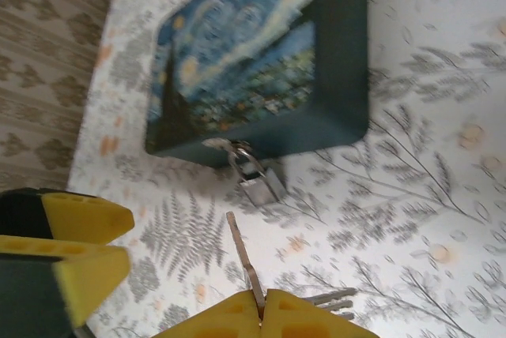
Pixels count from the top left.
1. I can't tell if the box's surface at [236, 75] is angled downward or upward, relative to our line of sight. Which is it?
upward
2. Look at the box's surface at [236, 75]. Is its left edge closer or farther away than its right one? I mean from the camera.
farther away
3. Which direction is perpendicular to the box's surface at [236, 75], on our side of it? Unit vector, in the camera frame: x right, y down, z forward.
[-0.67, -0.19, -0.71]
